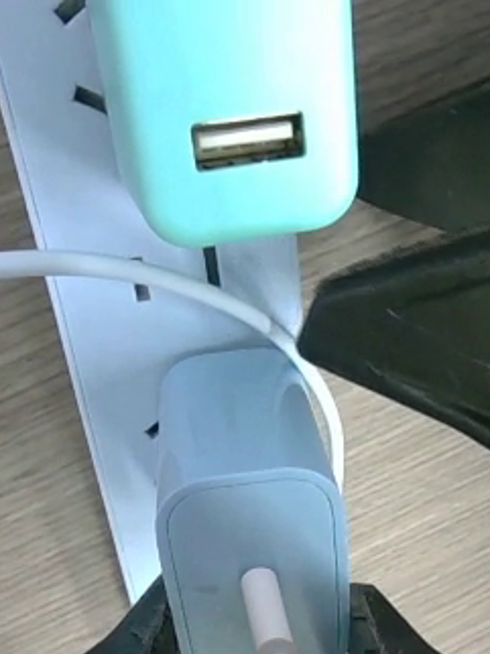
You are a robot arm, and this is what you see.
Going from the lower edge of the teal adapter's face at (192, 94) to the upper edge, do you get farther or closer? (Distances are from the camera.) closer
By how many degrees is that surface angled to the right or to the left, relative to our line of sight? to the right by 7°
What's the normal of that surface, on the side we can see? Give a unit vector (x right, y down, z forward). [0.18, 0.40, -0.90]
